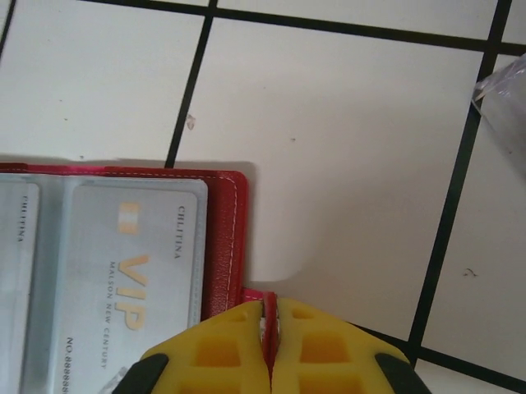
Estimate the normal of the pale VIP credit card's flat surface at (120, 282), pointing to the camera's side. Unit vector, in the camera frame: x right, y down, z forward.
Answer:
x=-0.21, y=-0.07, z=-0.98
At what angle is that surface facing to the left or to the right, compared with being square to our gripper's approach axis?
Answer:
left by 13 degrees
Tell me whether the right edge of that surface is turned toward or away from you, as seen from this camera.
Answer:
toward
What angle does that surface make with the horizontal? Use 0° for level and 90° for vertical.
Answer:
1 degree
